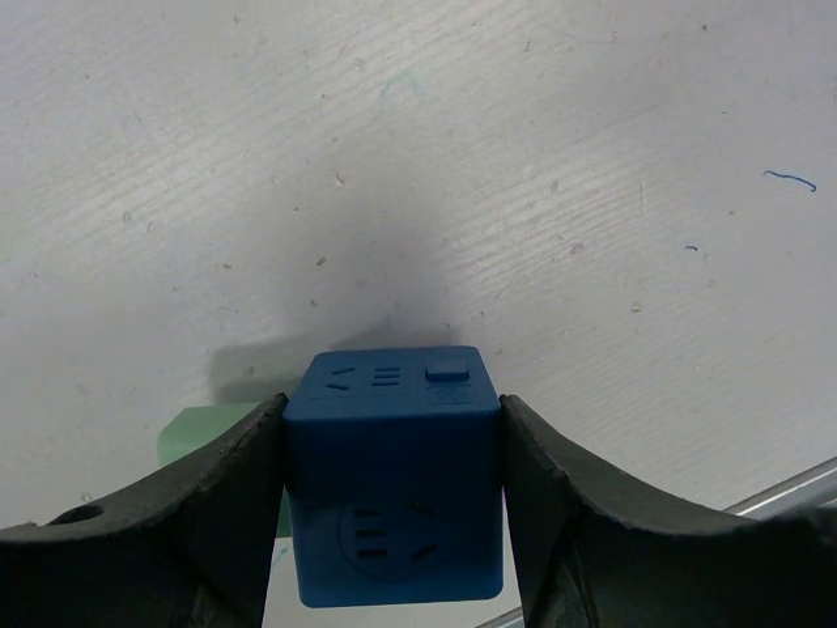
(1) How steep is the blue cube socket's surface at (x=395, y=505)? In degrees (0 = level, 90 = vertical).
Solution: 7 degrees
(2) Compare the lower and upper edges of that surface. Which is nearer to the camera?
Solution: The upper edge
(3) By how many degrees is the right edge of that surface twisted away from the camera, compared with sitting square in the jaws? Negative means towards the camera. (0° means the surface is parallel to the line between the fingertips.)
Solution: 1
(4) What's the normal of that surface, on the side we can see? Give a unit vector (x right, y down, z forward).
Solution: (0.02, 0.19, -0.98)
